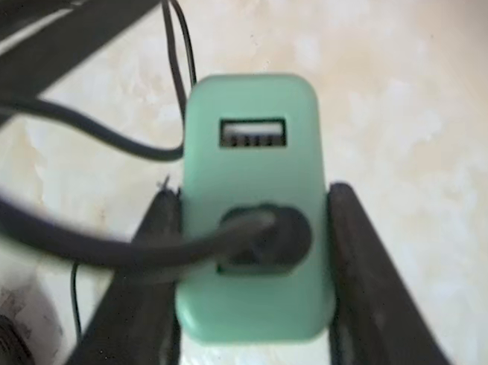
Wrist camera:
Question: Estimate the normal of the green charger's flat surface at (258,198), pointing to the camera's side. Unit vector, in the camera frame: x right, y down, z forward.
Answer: [-0.03, -0.21, -0.98]

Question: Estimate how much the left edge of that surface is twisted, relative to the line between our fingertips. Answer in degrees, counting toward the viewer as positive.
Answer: -1

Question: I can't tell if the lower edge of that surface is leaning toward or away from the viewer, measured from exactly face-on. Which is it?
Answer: Toward the viewer

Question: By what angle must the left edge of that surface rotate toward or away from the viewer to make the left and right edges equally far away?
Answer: 0 deg

